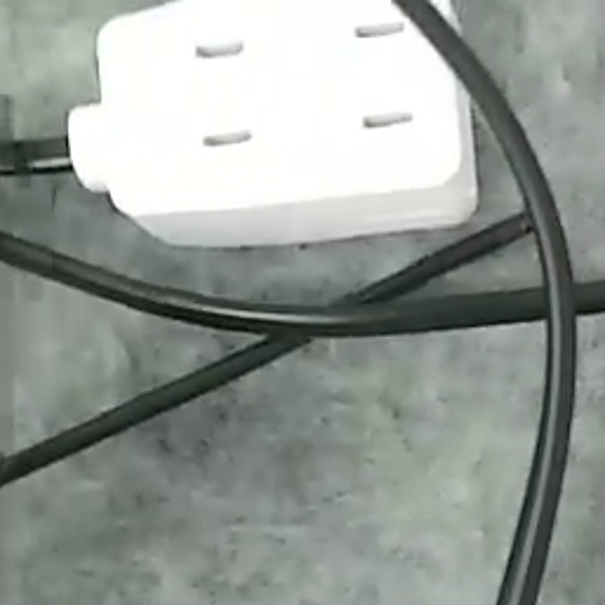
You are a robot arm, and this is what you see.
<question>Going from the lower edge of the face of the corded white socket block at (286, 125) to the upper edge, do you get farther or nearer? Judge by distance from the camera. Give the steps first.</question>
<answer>Normal (right, down, forward): [-0.29, -0.16, -0.94]
Result: farther</answer>
